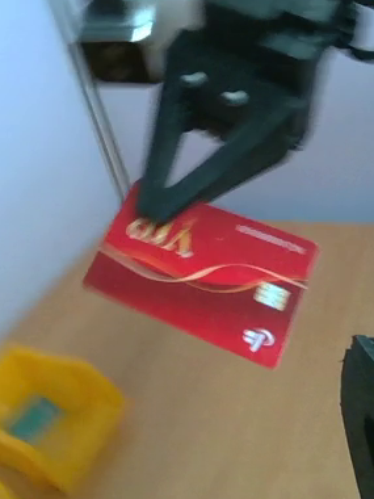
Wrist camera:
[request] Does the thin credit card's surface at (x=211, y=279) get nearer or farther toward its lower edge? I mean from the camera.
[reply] nearer
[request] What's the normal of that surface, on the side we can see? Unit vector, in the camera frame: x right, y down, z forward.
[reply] x=-0.09, y=-0.28, z=-0.96
